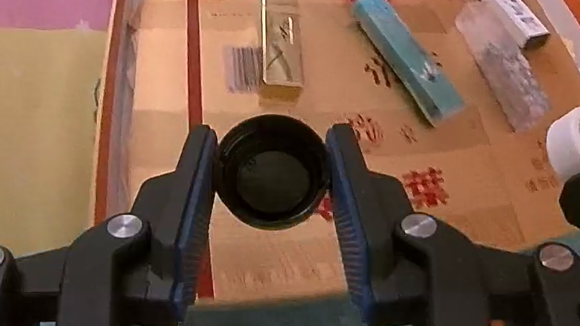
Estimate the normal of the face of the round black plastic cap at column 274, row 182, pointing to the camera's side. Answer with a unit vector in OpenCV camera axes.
[0.04, -0.09, -1.00]

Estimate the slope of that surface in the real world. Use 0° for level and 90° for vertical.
23°

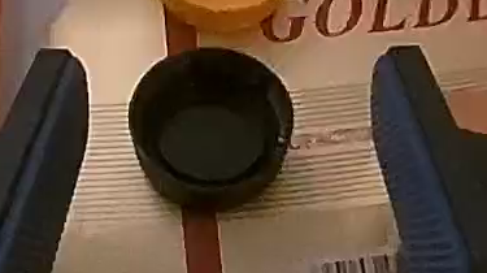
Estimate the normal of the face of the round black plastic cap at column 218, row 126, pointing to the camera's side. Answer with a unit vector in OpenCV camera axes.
[0.06, -0.22, -0.97]

